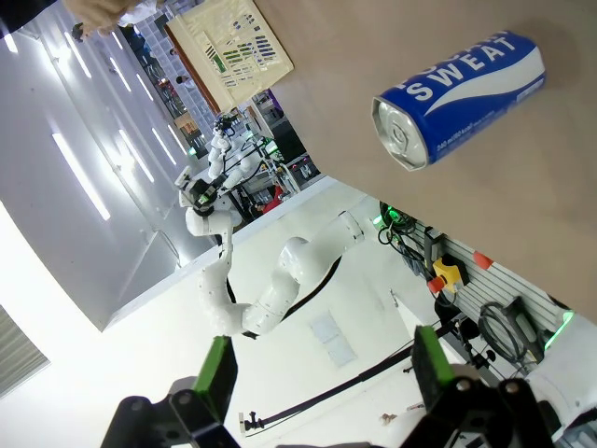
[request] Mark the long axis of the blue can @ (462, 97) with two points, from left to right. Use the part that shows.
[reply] (386, 148) and (538, 48)
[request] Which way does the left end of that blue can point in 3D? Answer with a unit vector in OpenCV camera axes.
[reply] x=-0.82, y=0.57, z=-0.02
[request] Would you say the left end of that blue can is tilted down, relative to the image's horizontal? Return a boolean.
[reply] true
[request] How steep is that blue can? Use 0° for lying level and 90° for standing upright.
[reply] 87°
